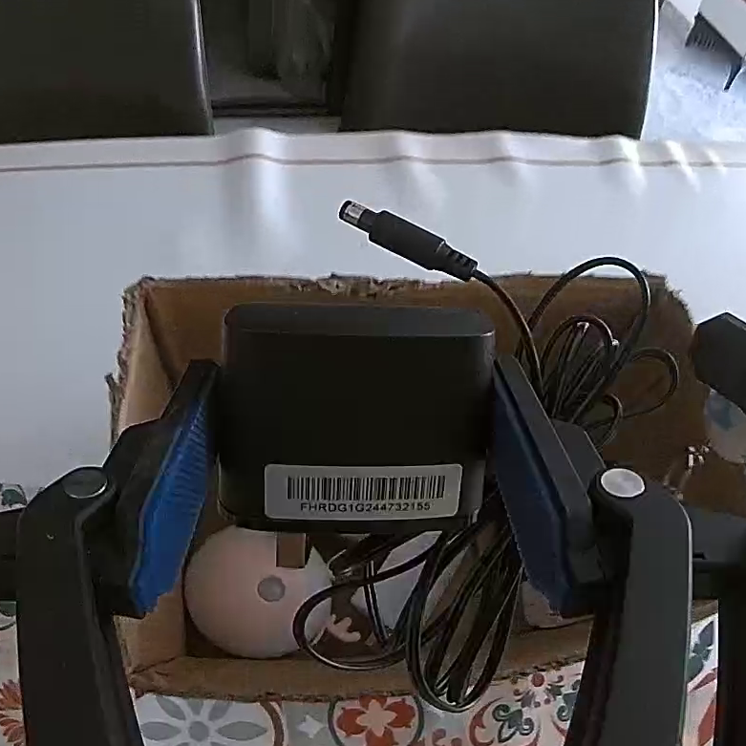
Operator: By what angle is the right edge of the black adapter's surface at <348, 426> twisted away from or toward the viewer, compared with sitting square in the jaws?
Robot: Away from the viewer by 3°
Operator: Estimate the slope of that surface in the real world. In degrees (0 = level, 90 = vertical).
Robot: 37°
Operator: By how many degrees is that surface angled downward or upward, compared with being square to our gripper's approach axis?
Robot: Upward by 19°
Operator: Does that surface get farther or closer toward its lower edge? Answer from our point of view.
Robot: Farther
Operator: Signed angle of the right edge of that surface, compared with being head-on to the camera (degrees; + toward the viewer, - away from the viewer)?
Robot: -4
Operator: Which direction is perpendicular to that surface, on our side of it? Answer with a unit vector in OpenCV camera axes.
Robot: x=0.11, y=0.18, z=-0.98
